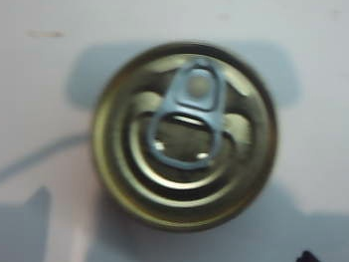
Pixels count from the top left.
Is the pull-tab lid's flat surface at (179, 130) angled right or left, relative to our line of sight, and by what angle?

left by 4 deg

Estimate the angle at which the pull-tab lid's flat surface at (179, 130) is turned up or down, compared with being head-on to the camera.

up by 7 deg

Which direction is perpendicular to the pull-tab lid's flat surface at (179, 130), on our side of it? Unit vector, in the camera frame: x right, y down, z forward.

x=-0.08, y=-0.12, z=-0.99

